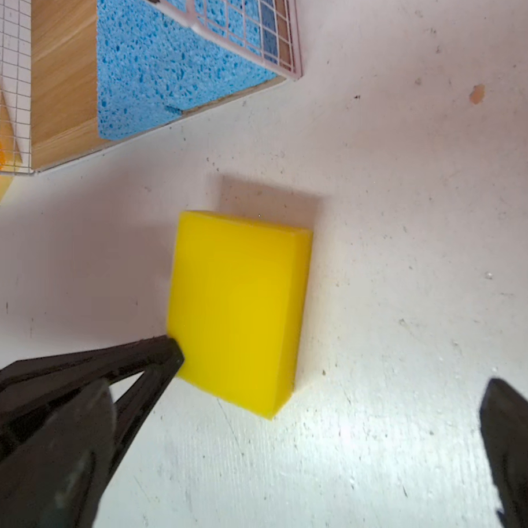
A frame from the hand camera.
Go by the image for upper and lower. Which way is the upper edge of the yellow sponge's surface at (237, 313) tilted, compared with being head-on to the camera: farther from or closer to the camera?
Closer.
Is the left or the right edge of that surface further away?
Left.
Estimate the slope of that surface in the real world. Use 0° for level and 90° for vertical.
9 deg.
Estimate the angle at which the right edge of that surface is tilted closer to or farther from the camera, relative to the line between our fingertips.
Closer by 25 deg.
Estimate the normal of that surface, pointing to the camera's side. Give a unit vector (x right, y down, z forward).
[-0.47, 0.12, -0.87]
